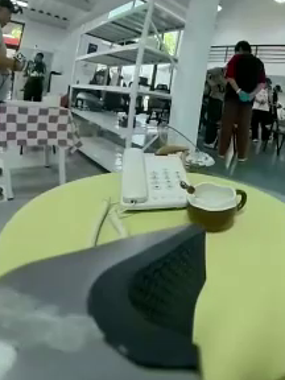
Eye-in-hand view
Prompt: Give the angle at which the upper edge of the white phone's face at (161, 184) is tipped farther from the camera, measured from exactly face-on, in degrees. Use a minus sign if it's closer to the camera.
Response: 52

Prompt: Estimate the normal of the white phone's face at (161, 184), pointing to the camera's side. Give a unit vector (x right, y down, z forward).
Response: [0.05, -0.77, -0.63]

